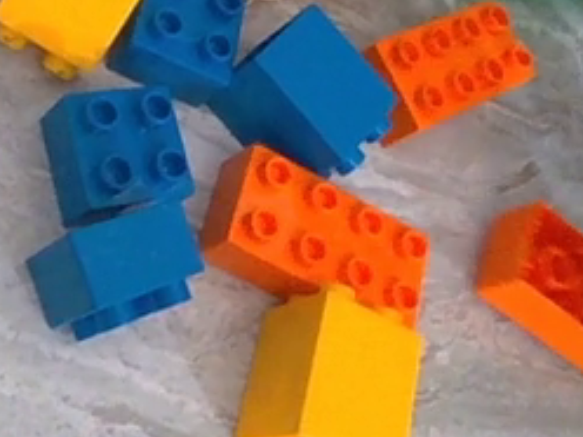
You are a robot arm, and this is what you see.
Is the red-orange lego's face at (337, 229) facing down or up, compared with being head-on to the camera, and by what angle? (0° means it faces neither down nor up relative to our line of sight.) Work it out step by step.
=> Normal (right, down, forward): (0.54, -0.27, -0.80)
Result: Up by 19°.
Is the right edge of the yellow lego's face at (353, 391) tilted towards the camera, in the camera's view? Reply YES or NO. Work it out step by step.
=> Normal (right, down, forward): (0.55, -0.25, -0.80)
Result: NO
